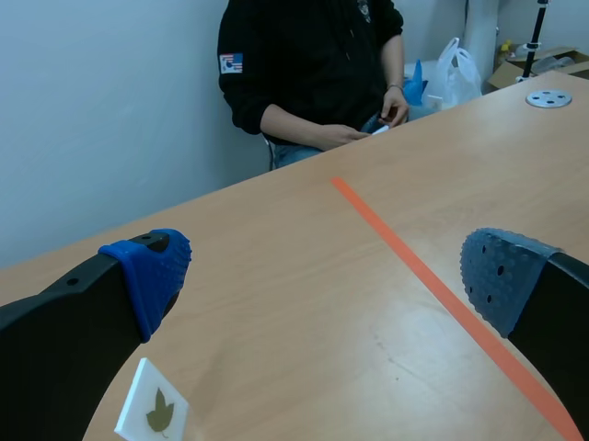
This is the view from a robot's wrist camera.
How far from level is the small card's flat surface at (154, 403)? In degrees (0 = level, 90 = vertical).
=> 85 degrees
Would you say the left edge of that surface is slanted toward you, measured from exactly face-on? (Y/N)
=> Y
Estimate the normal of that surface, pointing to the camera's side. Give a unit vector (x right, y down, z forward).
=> x=0.97, y=-0.19, z=-0.18
